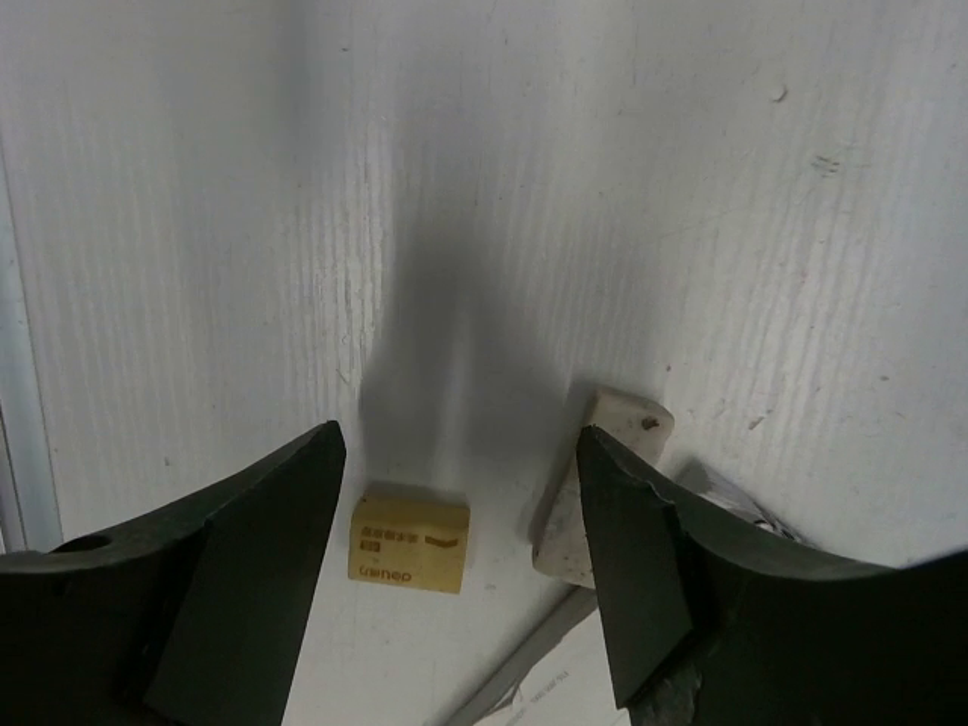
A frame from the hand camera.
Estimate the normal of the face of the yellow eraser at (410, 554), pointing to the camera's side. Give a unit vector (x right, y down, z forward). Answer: x=-0.07, y=0.22, z=-0.97
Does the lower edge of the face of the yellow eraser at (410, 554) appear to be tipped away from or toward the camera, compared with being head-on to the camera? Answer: Away from the camera
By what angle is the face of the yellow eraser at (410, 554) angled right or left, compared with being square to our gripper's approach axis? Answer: 5 degrees left
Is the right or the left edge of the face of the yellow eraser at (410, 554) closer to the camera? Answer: The right edge
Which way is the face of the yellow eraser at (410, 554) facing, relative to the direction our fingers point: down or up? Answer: Up
